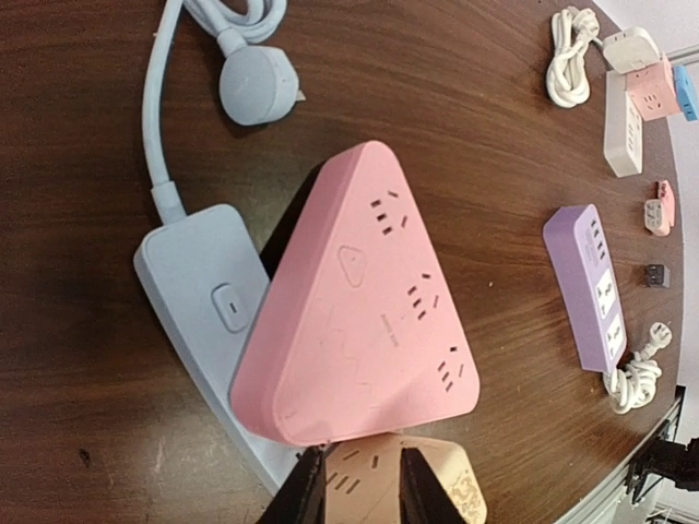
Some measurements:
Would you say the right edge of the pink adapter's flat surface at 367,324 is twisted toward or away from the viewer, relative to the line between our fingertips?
away
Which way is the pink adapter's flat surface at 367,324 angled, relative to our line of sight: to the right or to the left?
right
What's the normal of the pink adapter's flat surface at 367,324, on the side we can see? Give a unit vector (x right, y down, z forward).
x=0.68, y=-0.18, z=-0.71
